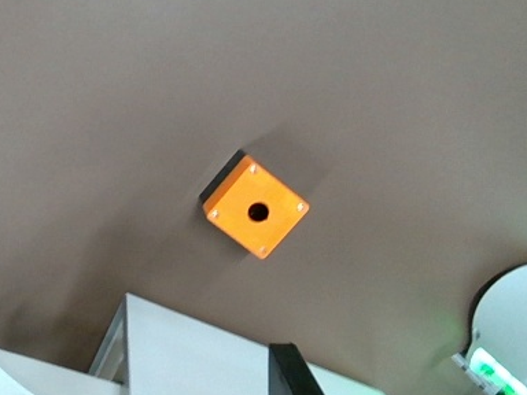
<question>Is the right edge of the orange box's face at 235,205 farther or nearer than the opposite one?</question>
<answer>Farther.</answer>
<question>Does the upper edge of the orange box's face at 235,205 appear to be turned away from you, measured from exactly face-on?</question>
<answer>No.</answer>
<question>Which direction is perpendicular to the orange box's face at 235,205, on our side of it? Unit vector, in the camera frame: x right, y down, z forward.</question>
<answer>[0.24, 0.32, -0.92]</answer>
